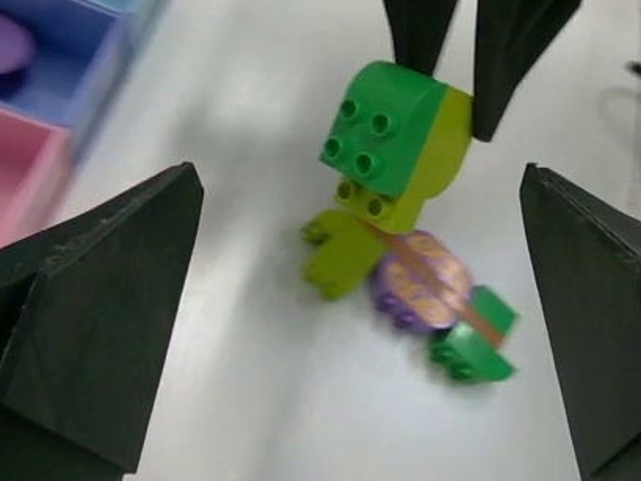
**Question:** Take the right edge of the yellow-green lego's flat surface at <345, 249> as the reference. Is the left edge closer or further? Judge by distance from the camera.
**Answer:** closer

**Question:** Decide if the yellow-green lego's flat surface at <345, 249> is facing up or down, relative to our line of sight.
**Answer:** up

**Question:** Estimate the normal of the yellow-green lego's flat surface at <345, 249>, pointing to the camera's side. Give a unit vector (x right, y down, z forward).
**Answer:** (0.25, -0.22, -0.94)

